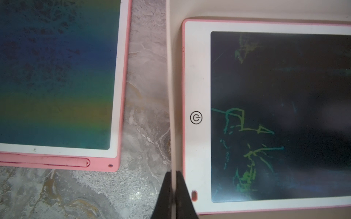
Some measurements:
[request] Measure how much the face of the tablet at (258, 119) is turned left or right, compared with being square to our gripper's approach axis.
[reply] 2° right
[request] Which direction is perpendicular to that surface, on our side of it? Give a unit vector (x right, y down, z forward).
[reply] x=0.05, y=0.00, z=-1.00
